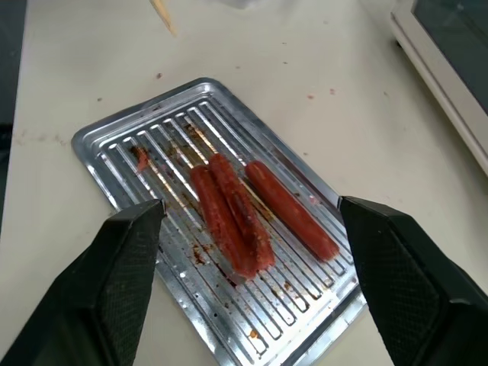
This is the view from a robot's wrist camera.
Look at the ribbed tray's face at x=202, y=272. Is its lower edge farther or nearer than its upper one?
nearer
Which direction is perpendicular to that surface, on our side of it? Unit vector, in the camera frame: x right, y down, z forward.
(0.12, -0.49, -0.87)
